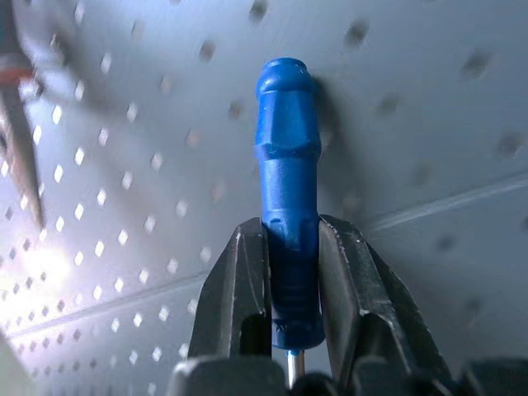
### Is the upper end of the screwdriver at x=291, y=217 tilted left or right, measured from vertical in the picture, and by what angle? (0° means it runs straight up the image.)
Left by 3°.

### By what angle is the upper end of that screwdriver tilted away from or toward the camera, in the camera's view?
Away from the camera by 1°.

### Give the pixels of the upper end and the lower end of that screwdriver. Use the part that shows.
x=283, y=58 and x=299, y=384

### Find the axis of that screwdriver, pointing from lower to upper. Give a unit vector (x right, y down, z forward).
[-0.04, -1.00, 0.07]

